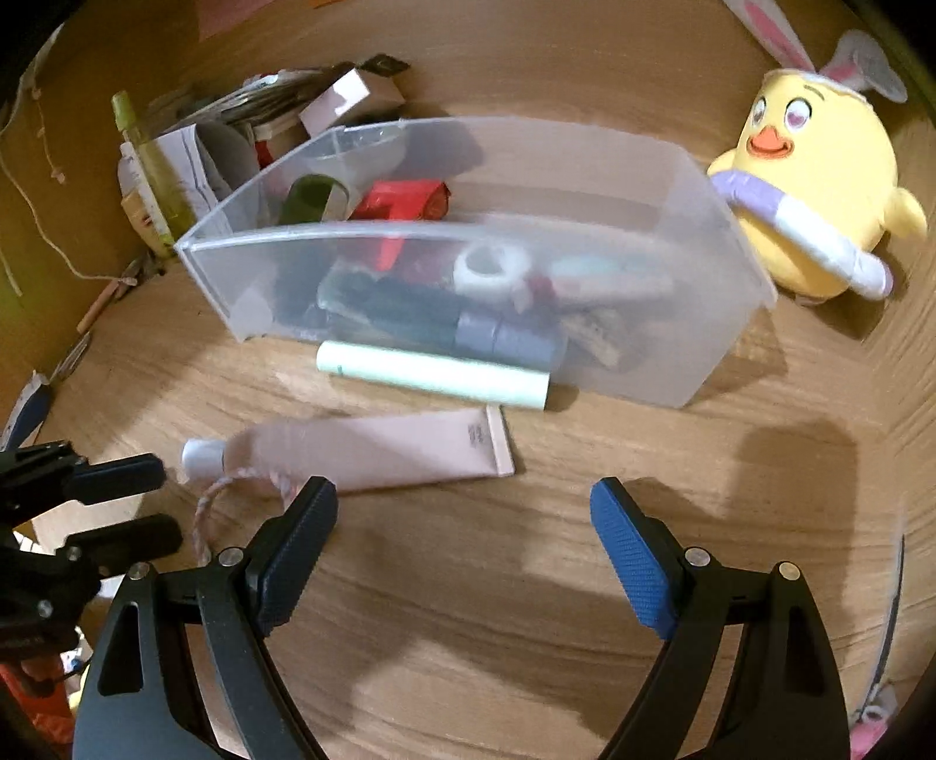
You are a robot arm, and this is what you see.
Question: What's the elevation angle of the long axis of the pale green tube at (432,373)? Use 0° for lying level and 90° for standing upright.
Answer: 0 degrees

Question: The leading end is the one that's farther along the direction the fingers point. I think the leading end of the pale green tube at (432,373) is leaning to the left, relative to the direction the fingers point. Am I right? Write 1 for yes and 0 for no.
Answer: 1

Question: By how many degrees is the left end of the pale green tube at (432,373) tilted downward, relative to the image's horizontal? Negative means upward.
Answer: -10

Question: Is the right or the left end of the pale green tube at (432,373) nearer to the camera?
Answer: The right end

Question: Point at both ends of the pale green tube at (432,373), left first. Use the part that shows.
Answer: (317,353) and (546,394)

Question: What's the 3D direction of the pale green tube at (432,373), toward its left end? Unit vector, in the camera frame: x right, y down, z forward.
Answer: x=-0.96, y=-0.17, z=0.21

